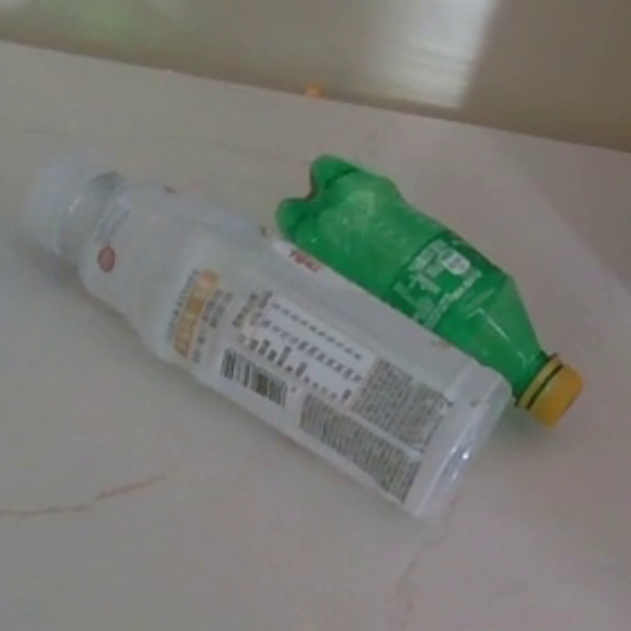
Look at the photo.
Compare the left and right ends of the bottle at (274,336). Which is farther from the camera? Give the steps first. Ends: left (38,176); right (469,469)
Axis, right to left (right, down, forward): (-0.80, -0.54, 0.26)
Result: The left end.
